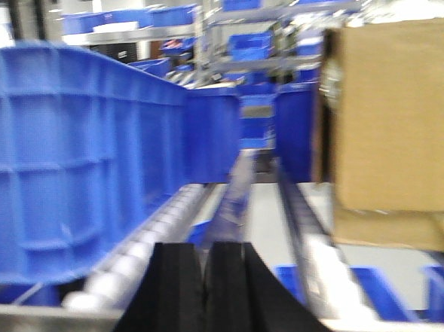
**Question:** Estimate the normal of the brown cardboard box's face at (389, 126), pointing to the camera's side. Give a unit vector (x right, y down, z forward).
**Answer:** (-0.23, 0.09, -0.97)

